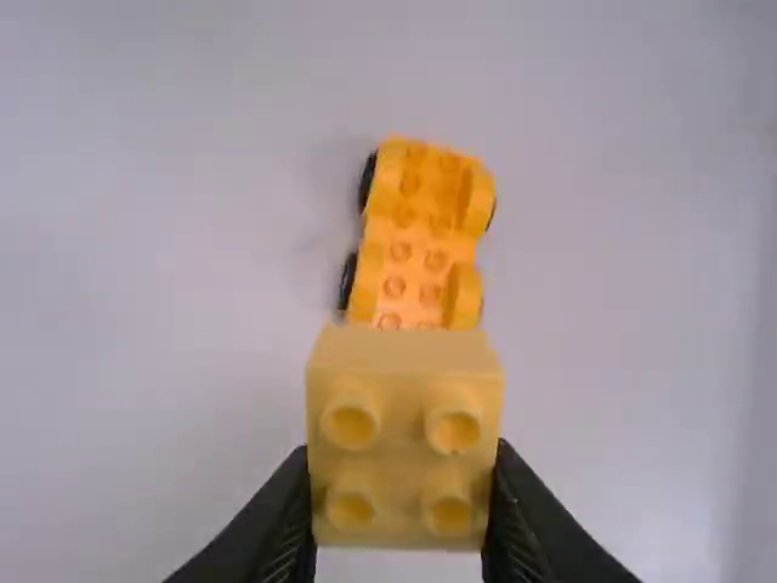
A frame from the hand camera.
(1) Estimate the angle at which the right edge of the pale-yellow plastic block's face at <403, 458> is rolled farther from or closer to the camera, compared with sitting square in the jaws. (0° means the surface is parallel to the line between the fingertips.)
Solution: 2° farther from the camera
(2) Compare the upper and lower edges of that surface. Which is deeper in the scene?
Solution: the lower edge
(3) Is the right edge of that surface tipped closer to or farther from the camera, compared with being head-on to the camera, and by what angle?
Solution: 2° farther from the camera
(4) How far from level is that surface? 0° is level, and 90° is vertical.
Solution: 26°
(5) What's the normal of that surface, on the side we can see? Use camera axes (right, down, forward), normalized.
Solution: (0.00, 0.22, -0.97)
